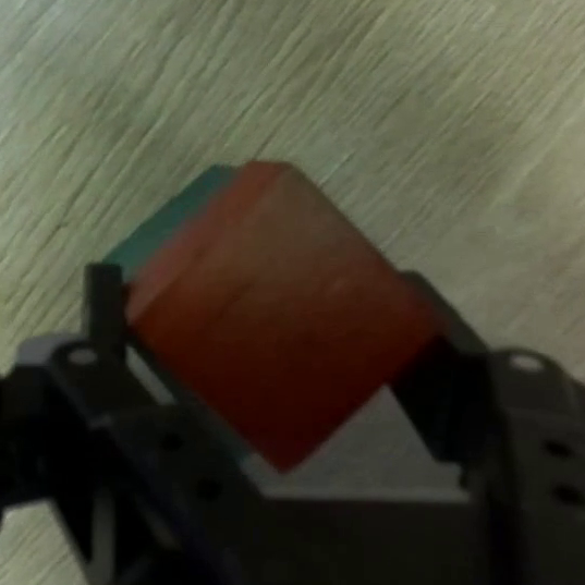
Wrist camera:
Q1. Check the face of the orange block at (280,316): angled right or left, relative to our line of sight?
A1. right

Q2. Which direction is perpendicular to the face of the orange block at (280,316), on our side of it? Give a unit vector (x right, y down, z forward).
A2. (0.25, 0.07, -0.97)

